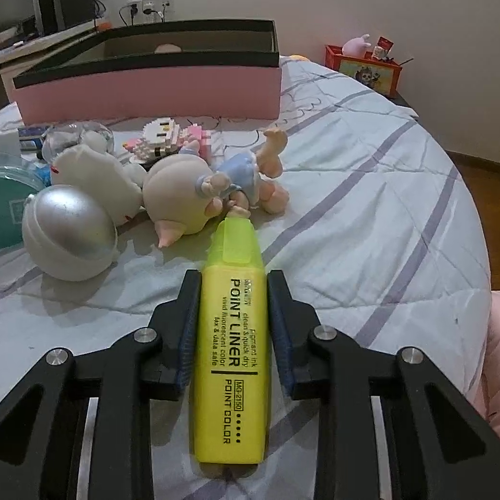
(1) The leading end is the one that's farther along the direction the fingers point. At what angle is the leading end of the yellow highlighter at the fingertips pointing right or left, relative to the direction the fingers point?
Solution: right by 1 deg
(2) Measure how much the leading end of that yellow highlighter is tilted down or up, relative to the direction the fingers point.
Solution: up by 33 deg
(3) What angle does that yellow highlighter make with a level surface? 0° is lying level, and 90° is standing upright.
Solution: 6 deg
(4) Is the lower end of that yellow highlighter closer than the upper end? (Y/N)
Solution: Y
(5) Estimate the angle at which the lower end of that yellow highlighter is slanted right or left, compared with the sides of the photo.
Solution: left by 1 deg
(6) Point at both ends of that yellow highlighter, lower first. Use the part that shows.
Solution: column 231, row 469 and column 234, row 205
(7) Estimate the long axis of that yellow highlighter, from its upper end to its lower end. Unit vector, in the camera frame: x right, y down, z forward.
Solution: (0.02, 0.83, -0.55)
